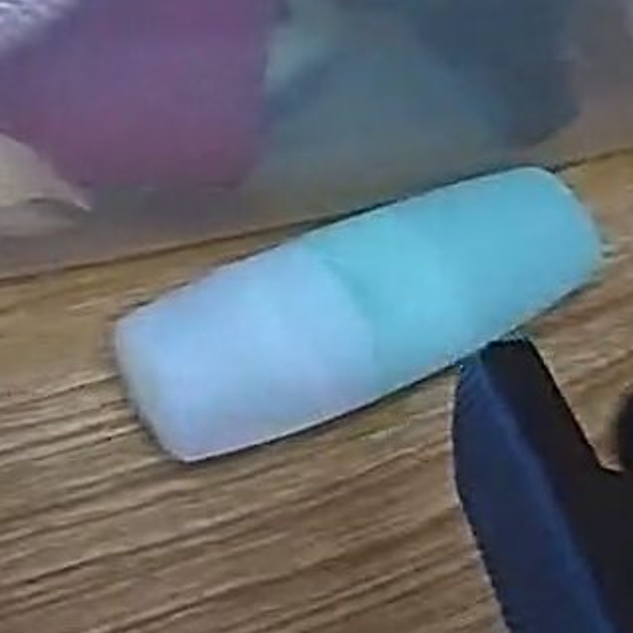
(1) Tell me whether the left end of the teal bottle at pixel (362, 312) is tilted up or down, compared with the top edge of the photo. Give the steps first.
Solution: Ends: left (132, 406); right (589, 210)
Result: Down
